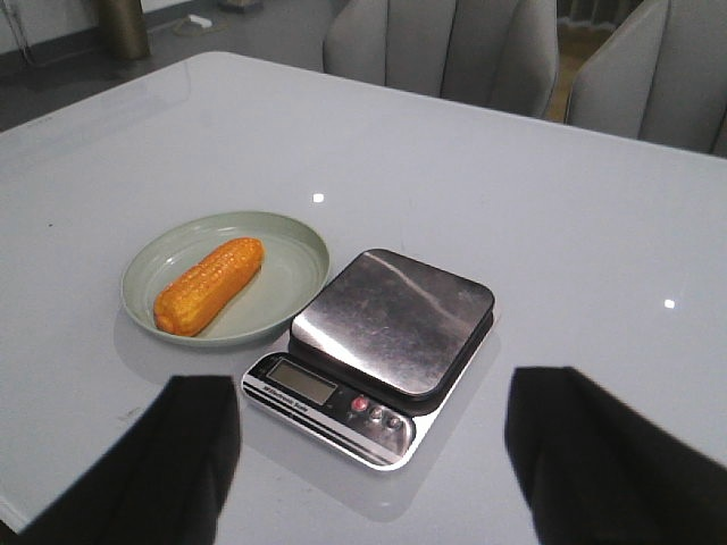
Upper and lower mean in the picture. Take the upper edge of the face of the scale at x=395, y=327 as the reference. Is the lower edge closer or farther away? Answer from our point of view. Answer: closer
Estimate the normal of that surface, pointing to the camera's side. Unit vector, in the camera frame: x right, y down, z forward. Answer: x=-0.03, y=-0.78, z=-0.63
